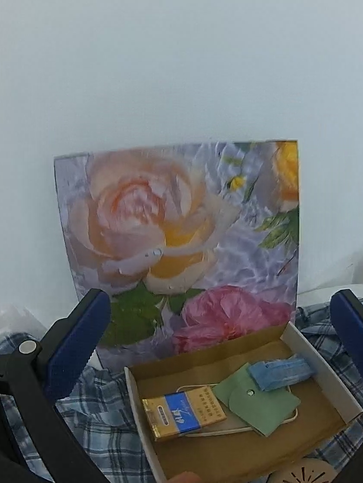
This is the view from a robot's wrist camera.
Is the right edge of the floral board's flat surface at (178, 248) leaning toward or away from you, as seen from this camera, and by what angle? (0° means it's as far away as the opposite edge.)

Away from me by 7°

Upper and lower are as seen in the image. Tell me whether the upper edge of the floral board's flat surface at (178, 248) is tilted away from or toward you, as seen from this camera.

Toward me

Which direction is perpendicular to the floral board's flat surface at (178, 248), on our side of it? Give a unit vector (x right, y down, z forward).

(0.13, 0.26, -0.96)

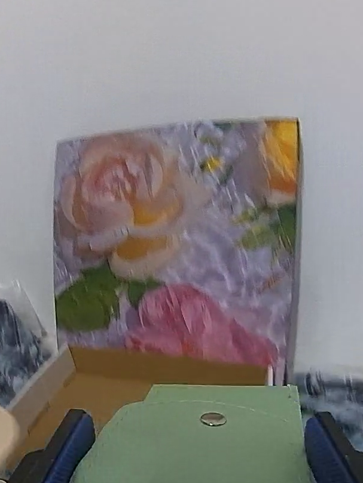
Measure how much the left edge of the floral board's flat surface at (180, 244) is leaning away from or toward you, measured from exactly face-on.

Away from me by 22°

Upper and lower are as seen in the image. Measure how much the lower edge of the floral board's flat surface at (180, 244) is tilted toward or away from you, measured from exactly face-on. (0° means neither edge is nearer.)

Away from me by 1°

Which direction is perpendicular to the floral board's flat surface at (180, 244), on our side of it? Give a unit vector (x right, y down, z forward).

(-0.37, 0.00, -0.93)

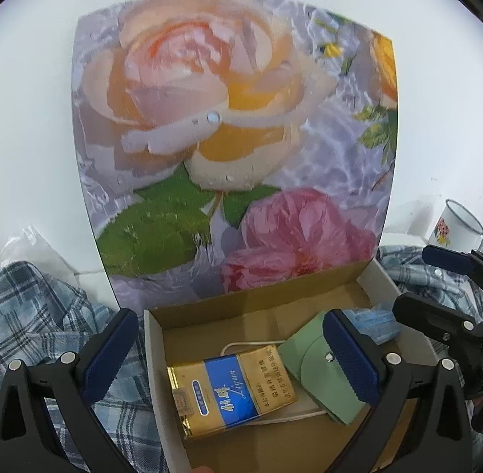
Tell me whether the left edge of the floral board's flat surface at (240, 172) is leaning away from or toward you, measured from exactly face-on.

Toward me

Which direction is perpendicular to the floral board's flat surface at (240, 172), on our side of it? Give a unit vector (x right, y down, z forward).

(0.20, 0.43, -0.88)

